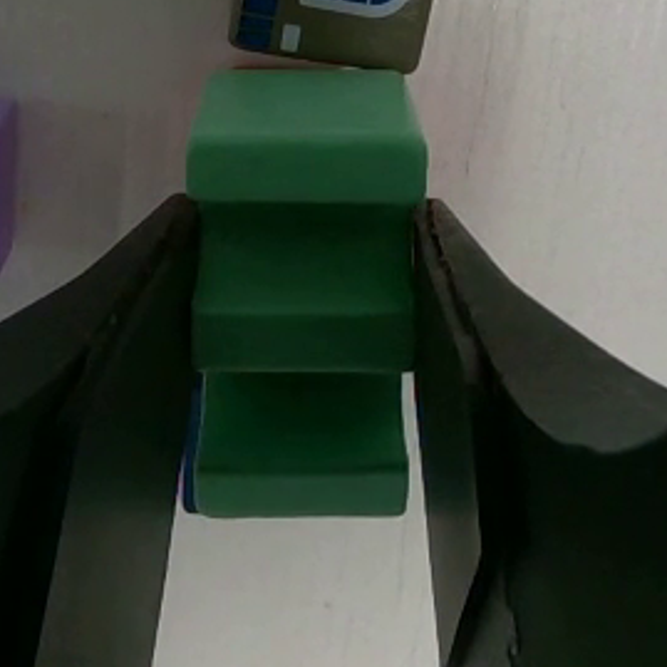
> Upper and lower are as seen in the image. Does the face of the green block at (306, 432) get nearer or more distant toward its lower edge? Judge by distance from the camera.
Nearer
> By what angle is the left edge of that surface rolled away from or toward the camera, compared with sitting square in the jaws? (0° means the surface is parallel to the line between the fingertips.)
Toward by 8°
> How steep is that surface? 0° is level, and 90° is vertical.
53°
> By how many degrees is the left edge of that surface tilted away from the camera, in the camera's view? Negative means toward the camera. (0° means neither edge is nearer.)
-7
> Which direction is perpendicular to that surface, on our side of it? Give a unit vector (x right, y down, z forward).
x=0.14, y=-0.35, z=-0.93
